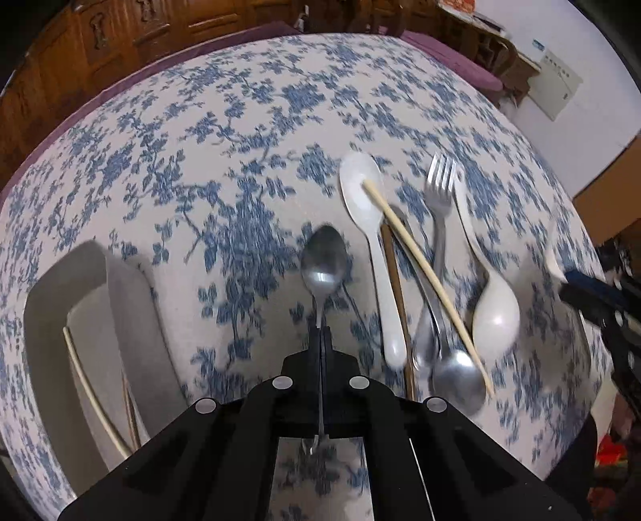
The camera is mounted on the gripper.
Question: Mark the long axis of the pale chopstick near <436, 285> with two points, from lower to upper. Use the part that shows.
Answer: <493, 397> and <364, 180>

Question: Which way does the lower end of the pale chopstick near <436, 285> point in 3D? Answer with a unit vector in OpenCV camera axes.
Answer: x=0.51, y=0.83, z=-0.22

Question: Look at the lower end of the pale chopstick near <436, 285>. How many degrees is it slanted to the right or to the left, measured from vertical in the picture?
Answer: right by 31°

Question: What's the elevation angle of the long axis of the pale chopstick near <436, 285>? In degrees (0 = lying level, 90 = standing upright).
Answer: 4°

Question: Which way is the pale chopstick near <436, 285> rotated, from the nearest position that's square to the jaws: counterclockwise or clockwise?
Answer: CCW

